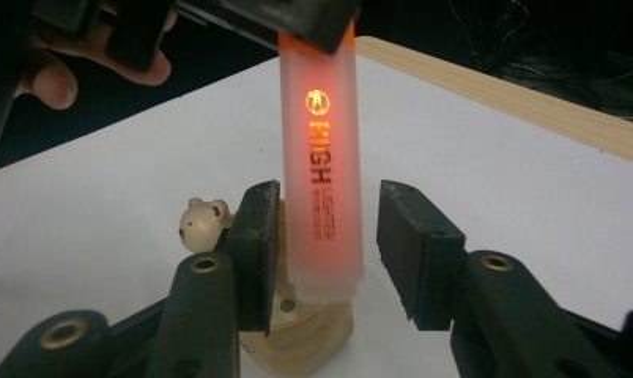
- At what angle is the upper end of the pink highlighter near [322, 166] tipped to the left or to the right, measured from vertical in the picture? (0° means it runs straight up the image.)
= 2 degrees left
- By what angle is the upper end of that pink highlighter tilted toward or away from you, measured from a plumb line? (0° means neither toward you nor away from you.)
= 38 degrees away
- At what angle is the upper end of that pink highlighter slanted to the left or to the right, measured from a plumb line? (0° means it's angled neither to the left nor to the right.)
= 4 degrees right
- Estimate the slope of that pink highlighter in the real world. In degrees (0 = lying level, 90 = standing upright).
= 51 degrees
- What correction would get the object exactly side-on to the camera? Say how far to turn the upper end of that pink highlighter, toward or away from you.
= Turn it 2 degrees away from me
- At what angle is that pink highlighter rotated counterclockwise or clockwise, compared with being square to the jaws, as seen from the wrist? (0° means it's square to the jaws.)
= 3 degrees CCW
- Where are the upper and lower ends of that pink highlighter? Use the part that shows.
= [316, 25] and [327, 301]
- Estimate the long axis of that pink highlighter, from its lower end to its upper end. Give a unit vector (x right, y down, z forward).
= x=-0.04, y=-0.99, z=-0.10
